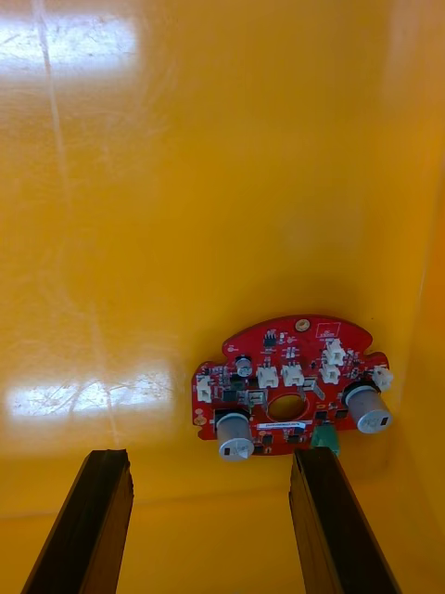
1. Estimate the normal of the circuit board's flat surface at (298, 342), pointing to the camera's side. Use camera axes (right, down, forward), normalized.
[0.12, 0.48, -0.87]
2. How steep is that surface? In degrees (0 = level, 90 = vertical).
5 degrees
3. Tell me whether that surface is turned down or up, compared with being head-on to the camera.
Down
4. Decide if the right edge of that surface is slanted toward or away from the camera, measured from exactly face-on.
Away
